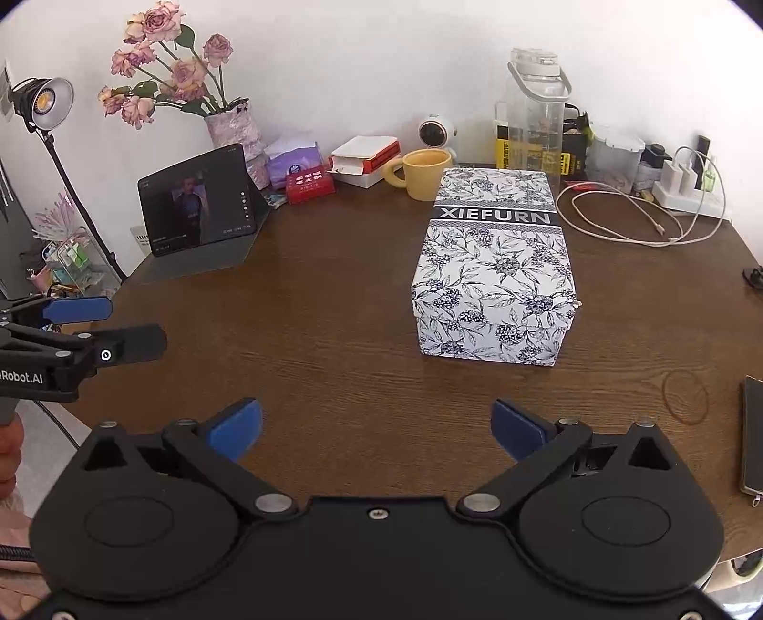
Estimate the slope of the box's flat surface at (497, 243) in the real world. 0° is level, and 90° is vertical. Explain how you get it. Normal (right, down, forward): (-0.19, -0.68, -0.71)
Up: (-0.19, -0.68, -0.70)
Result: 0°.
